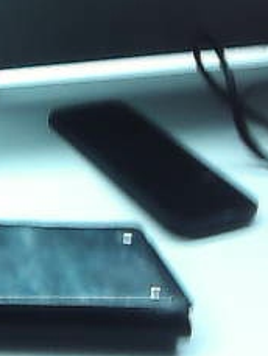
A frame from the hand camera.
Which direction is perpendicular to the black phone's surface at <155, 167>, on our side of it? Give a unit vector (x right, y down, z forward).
[0.18, -0.82, -0.55]
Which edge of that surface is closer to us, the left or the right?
left
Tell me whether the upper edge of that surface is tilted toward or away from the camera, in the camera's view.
away
